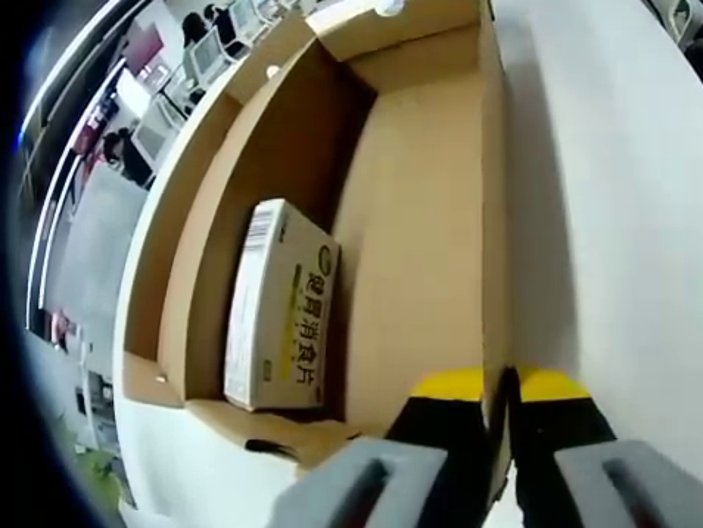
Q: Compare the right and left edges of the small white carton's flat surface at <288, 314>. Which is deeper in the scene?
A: the right edge
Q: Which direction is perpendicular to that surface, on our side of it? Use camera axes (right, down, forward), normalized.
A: [0.81, -0.03, -0.59]
